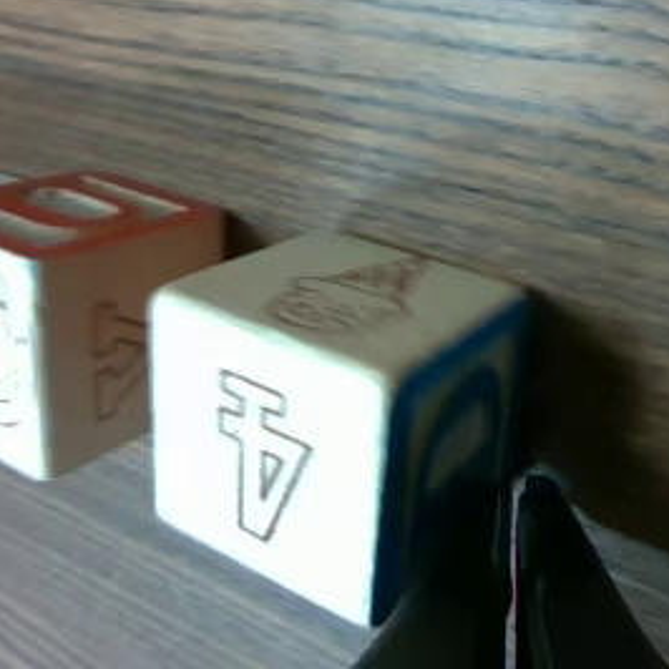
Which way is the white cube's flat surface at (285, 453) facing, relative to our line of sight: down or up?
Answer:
Down.
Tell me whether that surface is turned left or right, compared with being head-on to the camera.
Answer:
Left.
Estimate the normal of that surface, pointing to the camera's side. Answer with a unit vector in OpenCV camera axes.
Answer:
x=-0.61, y=0.30, z=-0.73
